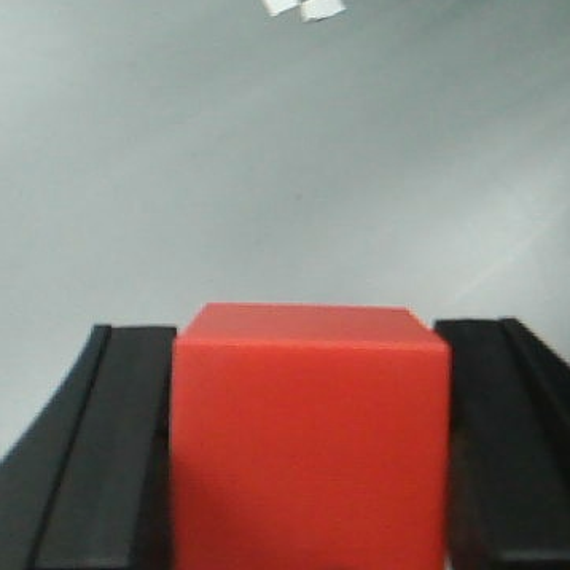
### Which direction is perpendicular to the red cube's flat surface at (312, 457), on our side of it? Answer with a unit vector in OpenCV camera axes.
x=0.08, y=0.16, z=-0.98

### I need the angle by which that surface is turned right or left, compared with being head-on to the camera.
7 deg right.

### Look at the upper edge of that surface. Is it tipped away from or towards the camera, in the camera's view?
Towards.

